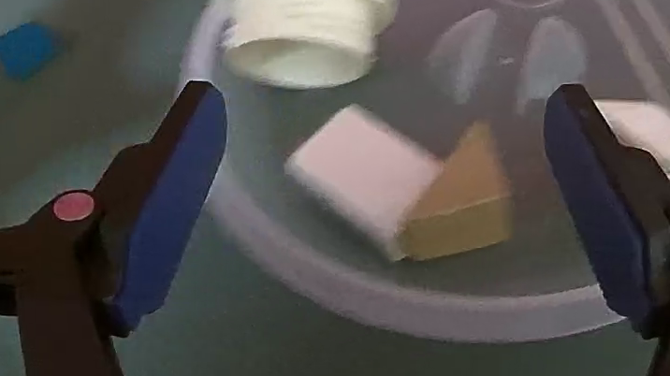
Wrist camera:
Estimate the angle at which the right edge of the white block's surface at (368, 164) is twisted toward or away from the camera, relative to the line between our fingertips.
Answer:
12° toward the camera
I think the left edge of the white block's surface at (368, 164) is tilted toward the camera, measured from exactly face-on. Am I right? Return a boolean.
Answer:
false
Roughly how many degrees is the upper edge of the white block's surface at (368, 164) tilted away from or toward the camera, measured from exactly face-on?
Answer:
30° away from the camera
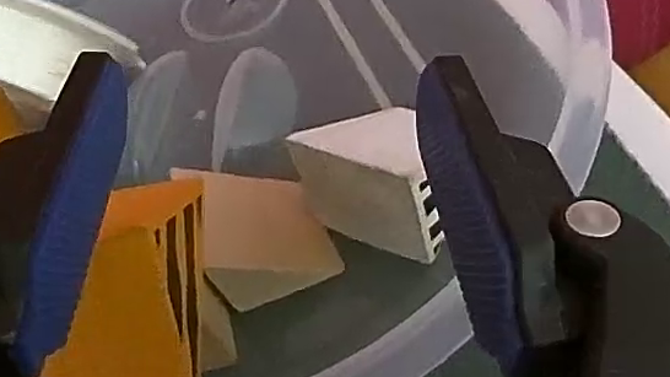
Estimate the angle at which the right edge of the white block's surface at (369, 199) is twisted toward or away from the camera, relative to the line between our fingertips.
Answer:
31° toward the camera
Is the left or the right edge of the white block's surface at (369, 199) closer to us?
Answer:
the right edge
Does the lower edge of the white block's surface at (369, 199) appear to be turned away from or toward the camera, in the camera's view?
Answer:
away from the camera
